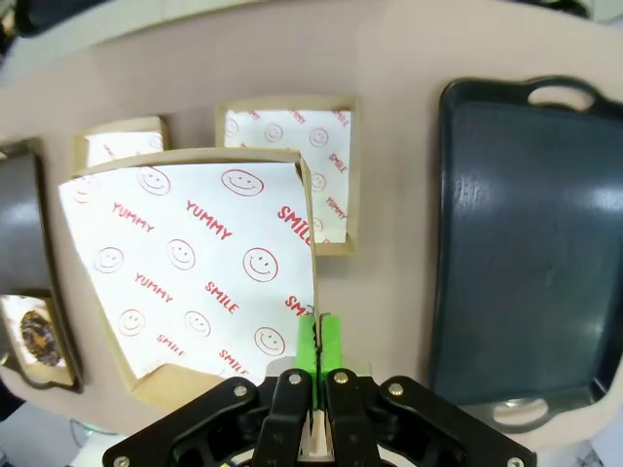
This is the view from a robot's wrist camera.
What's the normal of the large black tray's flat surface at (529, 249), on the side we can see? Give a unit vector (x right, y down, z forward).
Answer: (-0.11, 0.22, -0.97)
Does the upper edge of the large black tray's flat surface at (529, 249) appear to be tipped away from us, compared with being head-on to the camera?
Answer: No
